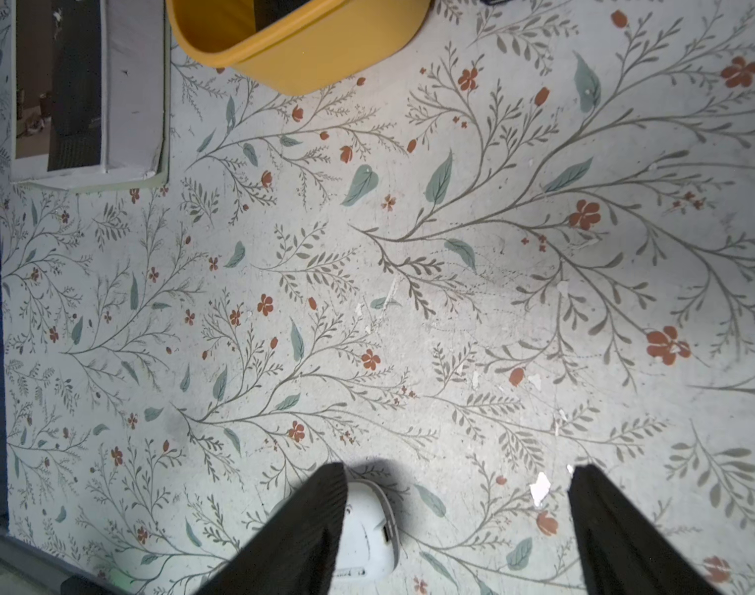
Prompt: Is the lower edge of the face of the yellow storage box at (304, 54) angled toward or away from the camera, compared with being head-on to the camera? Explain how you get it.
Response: Normal (right, down, forward): x=0.26, y=0.96, z=0.11
Result: Away from the camera

